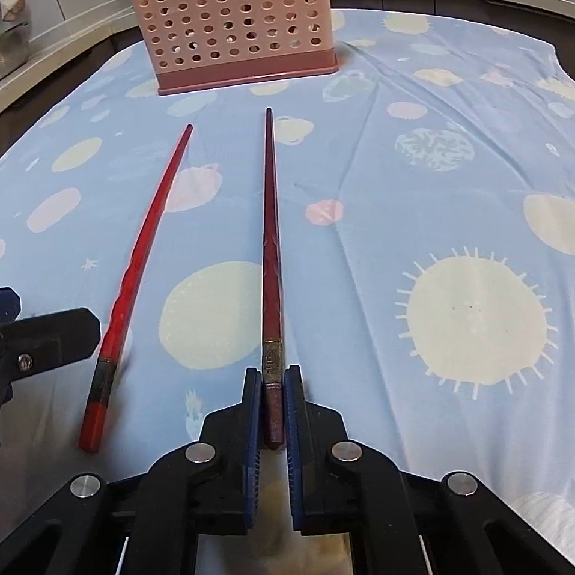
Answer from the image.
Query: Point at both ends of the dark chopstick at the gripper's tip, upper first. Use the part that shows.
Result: (x=268, y=108) and (x=274, y=449)
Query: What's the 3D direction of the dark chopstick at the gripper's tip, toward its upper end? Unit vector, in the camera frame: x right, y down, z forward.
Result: x=-0.04, y=-0.77, z=0.63
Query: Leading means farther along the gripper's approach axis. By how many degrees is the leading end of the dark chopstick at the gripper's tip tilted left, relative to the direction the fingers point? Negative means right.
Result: 1
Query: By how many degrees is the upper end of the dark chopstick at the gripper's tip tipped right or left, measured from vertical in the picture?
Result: 1° left.
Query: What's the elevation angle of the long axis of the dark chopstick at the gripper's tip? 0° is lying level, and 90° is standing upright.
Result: 1°.
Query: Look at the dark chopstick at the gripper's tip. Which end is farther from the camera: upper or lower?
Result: Upper.
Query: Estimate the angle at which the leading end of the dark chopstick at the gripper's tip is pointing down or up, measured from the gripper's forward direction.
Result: 36° up.
